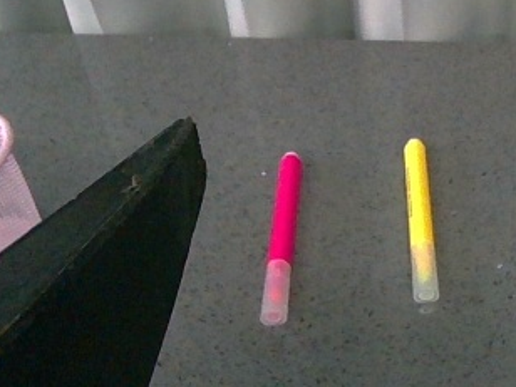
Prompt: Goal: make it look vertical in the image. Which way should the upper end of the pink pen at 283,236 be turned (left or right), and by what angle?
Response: turn it 6 degrees left

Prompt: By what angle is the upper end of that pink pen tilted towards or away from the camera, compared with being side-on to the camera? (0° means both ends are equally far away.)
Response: 38 degrees away

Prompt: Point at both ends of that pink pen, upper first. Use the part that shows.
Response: 292,153 and 272,326

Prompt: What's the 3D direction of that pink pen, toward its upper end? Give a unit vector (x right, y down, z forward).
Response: (0.10, -0.76, 0.64)

